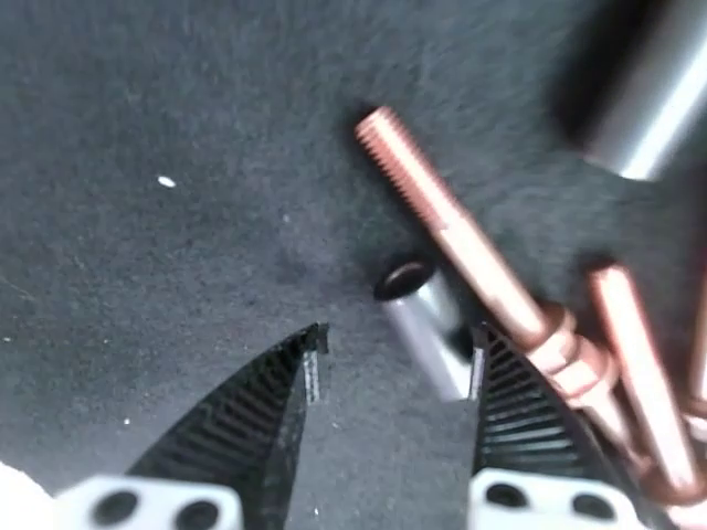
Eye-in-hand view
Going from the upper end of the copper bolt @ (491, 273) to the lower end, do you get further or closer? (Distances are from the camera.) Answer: further
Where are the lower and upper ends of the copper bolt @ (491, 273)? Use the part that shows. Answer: (644, 452) and (363, 121)
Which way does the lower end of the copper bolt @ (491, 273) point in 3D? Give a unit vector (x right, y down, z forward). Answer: [0.66, 0.70, 0.28]
